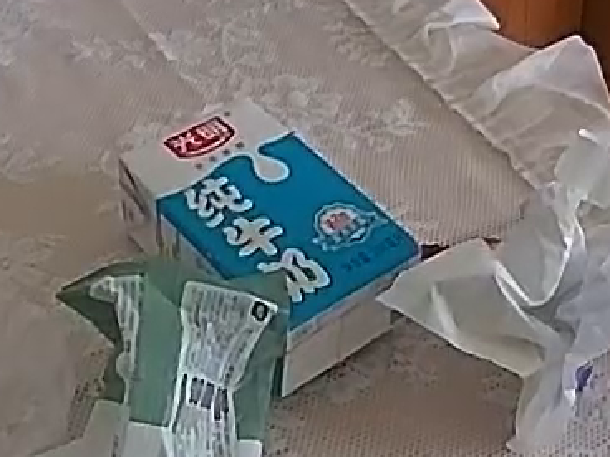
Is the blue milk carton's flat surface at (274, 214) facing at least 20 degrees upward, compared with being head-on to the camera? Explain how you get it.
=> Normal (right, down, forward): (0.04, -0.68, -0.74)
Result: yes
